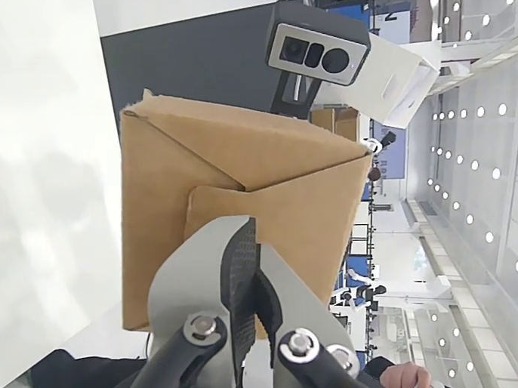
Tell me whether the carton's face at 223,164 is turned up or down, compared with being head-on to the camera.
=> down
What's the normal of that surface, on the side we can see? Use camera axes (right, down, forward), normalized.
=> [0.12, 0.25, -0.96]
